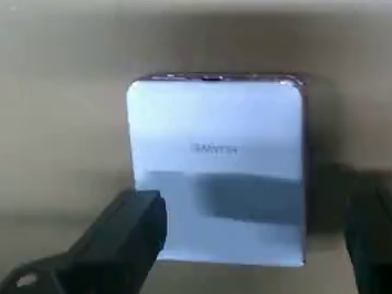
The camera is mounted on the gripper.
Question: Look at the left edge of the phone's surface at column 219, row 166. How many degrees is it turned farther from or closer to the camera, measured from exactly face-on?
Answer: Farther from the camera by 14°

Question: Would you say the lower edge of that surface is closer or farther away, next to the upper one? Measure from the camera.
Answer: Farther away

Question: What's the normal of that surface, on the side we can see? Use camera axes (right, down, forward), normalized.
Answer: x=-0.27, y=0.38, z=-0.89

